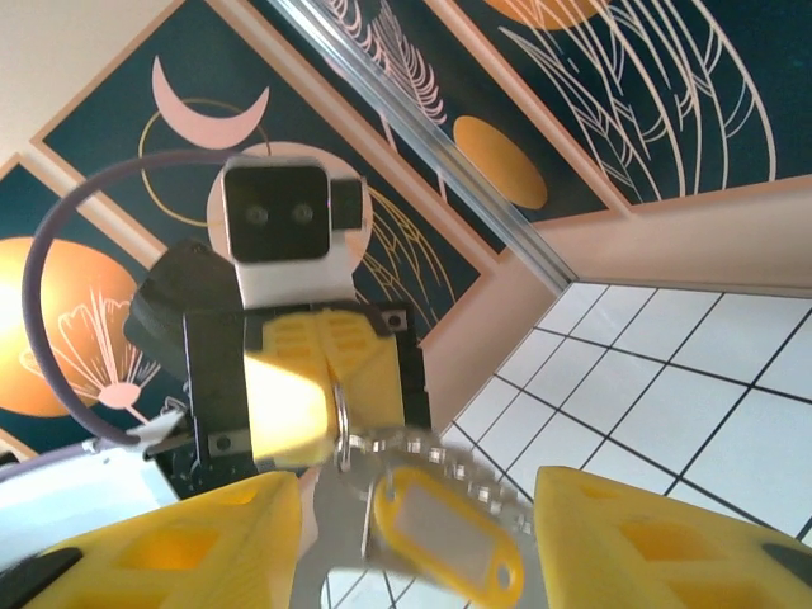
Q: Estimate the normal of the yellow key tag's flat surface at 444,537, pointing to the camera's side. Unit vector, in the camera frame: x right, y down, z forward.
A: x=0.32, y=-0.20, z=-0.93
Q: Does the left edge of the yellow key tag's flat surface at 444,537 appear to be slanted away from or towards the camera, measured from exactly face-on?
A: Towards the camera
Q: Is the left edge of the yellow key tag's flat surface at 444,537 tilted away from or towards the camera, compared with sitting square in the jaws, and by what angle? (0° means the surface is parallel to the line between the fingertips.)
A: Towards the camera by 20°
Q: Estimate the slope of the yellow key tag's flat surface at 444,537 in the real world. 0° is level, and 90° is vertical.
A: 84°
